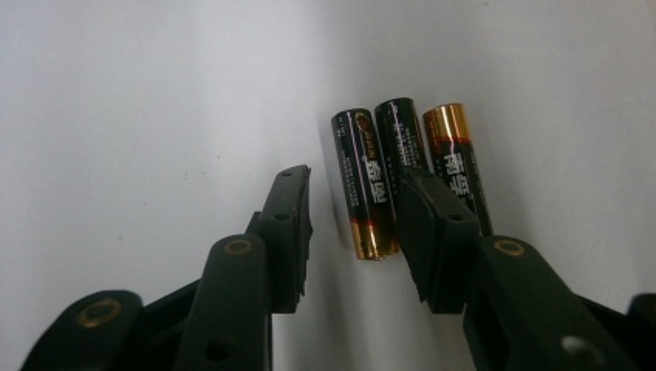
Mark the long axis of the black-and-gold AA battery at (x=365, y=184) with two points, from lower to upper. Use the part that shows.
(x=379, y=259) and (x=351, y=109)
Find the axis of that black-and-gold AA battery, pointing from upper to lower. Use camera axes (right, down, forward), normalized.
x=0.17, y=0.98, z=-0.11
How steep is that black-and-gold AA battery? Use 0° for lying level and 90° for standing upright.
1°
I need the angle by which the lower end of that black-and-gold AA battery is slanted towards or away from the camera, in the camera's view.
5° towards
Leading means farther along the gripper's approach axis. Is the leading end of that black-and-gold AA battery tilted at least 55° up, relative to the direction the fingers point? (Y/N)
Y
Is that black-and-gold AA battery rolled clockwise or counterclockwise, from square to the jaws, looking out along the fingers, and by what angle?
11° counterclockwise
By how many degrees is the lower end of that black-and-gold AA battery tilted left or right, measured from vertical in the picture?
11° right
